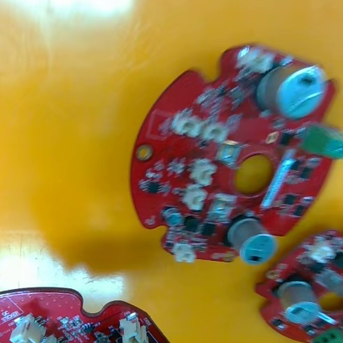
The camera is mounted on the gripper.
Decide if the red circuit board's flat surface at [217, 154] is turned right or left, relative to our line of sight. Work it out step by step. Normal (right, down, forward): [0.23, 0.35, -0.91]
Result: right
